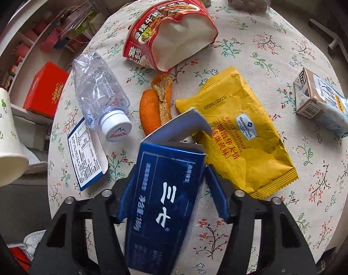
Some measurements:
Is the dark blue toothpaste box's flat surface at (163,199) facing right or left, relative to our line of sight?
Left.
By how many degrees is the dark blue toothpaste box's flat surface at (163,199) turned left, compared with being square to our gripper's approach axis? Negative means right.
13
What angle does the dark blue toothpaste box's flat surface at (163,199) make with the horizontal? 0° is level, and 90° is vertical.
4°.
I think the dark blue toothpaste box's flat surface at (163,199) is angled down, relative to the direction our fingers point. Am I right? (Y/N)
N
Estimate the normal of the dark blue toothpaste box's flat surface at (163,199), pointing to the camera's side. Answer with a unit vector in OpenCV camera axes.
[-0.20, -0.23, -0.95]
